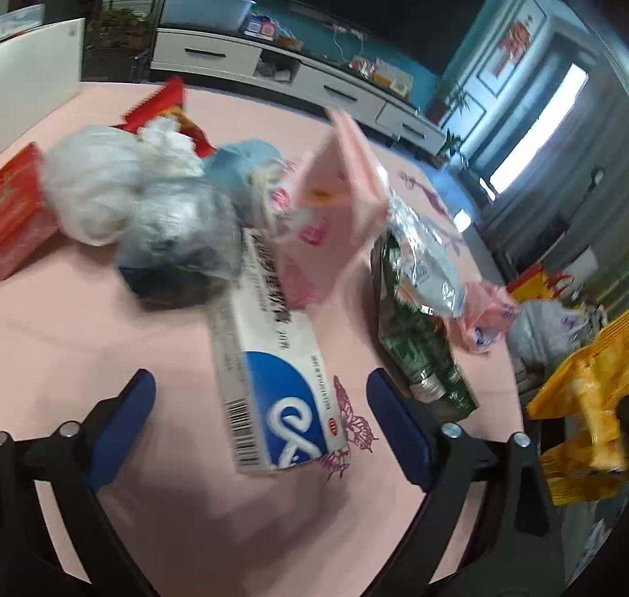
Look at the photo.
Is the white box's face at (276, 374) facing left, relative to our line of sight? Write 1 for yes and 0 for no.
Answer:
0
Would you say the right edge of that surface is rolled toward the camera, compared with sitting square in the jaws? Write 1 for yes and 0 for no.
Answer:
0
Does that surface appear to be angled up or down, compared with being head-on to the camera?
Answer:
Up
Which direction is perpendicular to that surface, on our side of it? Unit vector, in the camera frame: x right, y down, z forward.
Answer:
x=0.50, y=-0.45, z=-0.74
